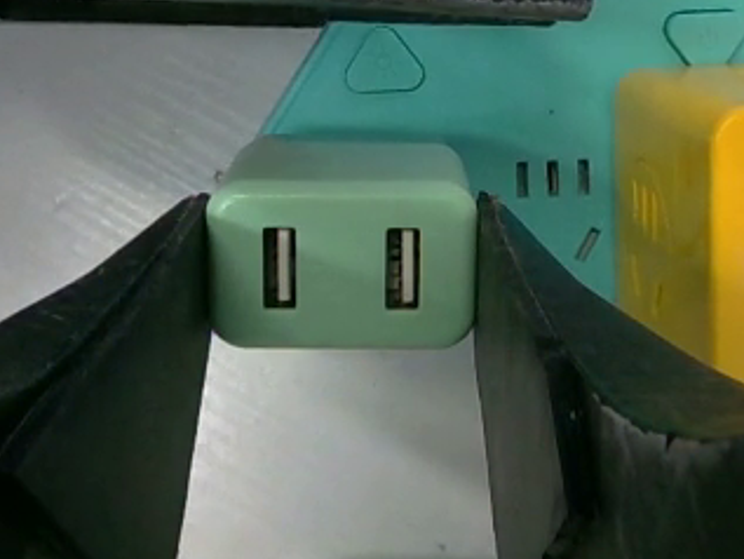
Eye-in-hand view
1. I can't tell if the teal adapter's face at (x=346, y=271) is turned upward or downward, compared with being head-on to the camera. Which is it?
Down.
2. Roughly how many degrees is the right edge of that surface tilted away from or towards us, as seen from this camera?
Towards by 1°.
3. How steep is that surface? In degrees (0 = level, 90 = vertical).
14°.
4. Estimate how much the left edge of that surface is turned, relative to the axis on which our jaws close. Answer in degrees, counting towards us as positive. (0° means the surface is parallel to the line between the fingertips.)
1
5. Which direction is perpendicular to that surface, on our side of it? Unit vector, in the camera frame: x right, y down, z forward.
(0.00, 0.30, -0.95)
